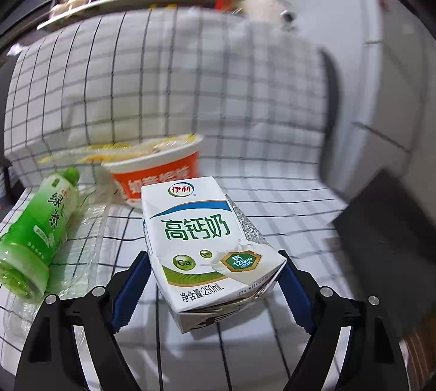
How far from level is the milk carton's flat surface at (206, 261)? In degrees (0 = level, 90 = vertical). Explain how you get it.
Normal (right, down, forward): (0.08, -0.83, -0.56)
Up: (0.12, -0.84, -0.53)
Result: 3°
